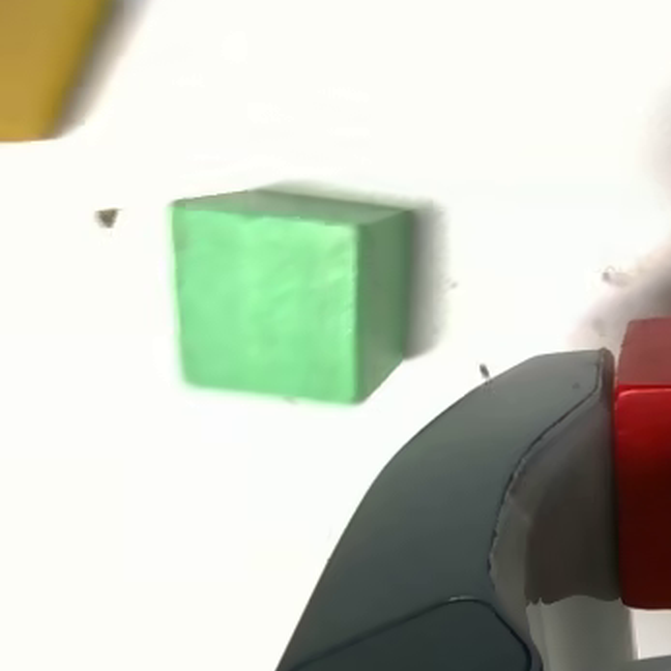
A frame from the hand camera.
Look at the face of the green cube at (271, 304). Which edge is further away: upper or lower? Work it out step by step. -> Normal (right, down, forward): [-0.31, 0.21, -0.93]
Result: The lower edge.
